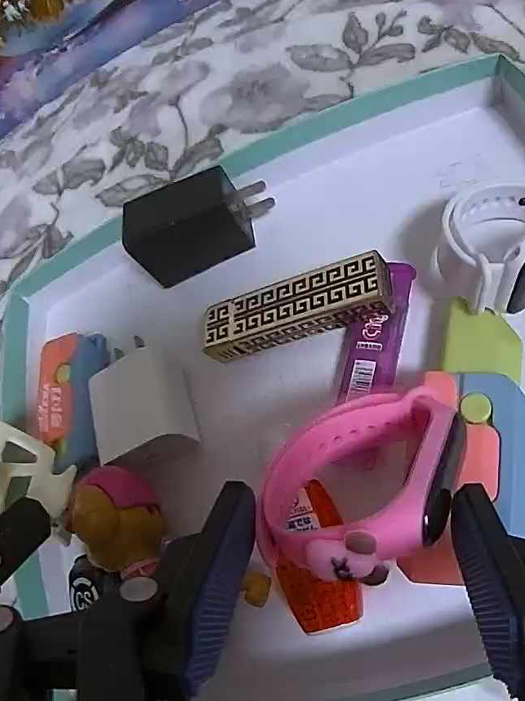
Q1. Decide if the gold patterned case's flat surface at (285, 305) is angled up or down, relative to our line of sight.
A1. up

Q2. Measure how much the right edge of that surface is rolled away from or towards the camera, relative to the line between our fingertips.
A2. towards by 25°

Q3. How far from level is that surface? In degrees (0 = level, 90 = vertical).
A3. 10°

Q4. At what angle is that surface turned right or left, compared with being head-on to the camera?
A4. left by 35°

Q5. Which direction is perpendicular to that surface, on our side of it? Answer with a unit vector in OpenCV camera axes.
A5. [-0.56, -0.33, -0.76]

